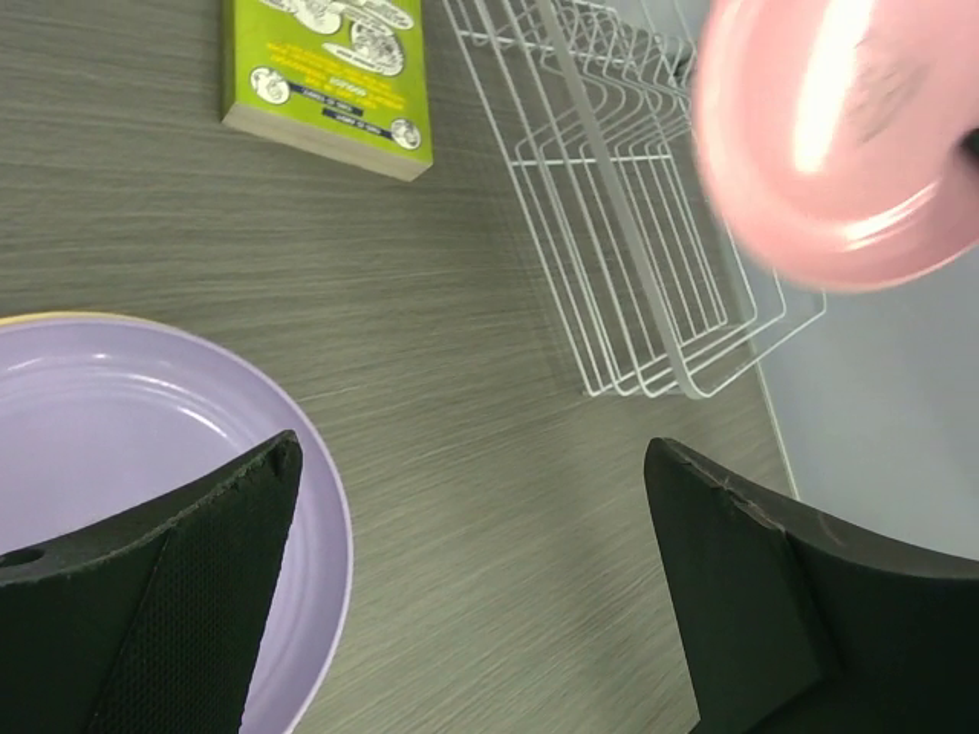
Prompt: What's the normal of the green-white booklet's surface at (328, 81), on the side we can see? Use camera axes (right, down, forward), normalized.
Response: [0.64, -0.22, -0.74]

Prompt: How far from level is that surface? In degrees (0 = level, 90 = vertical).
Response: 1 degree.

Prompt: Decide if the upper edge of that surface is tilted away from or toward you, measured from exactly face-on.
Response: Away from me.

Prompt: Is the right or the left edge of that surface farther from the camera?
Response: The right edge.

